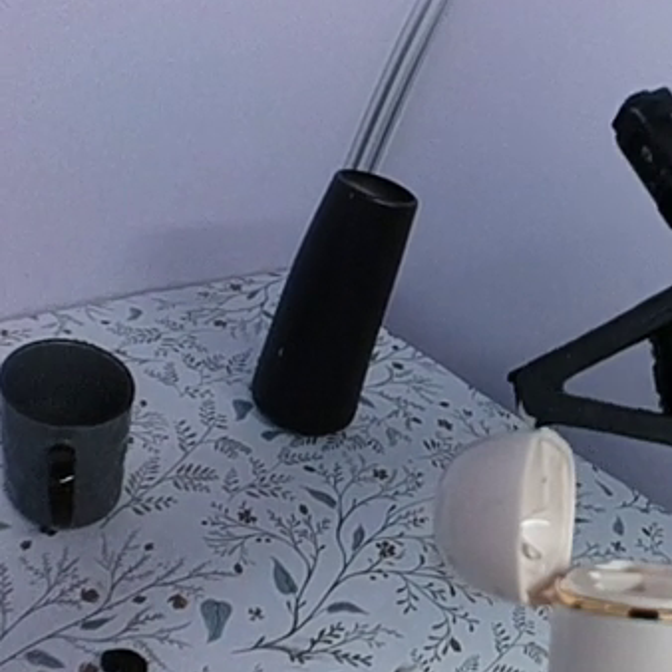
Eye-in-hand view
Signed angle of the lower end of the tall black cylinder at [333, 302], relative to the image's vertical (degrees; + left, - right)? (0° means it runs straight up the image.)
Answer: 20
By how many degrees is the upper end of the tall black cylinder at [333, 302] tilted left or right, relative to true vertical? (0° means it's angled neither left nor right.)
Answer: Right by 1 degree
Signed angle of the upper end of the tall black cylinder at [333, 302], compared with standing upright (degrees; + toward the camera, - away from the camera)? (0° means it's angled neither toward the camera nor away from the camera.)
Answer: -2
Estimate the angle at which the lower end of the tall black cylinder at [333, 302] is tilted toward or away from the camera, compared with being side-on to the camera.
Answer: Away from the camera by 22 degrees
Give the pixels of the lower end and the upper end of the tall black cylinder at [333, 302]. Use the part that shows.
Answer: [292, 430] and [382, 177]
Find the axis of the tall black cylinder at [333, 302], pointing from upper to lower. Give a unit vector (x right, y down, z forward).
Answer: [-0.31, 0.86, 0.41]
